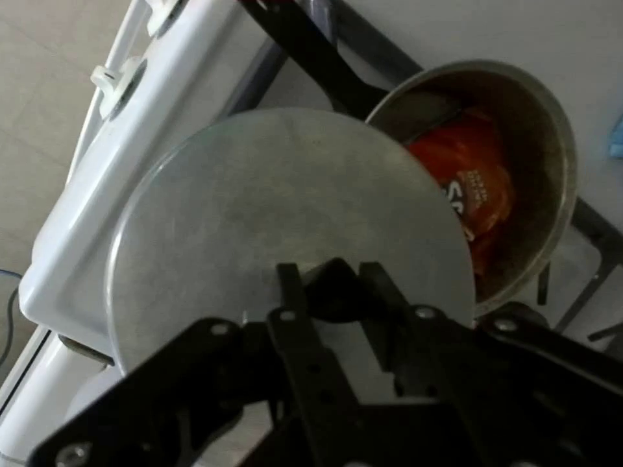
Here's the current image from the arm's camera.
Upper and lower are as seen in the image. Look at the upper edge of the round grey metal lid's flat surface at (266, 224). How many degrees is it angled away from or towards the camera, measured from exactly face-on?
7° away from the camera

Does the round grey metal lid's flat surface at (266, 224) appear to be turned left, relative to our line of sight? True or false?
False

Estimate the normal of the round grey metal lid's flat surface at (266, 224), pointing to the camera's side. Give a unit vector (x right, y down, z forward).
[0.27, -0.10, -0.96]

